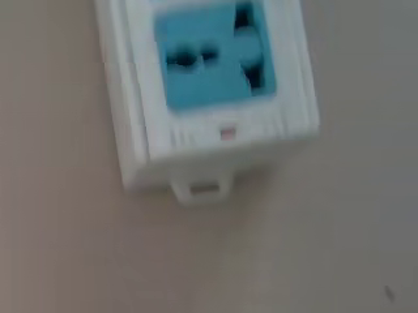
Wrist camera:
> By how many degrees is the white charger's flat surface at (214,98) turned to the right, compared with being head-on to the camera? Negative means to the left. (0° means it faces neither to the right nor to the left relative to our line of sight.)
13
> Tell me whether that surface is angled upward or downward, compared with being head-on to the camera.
Up
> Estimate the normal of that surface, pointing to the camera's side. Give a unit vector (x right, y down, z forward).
(0.21, -0.22, -0.95)
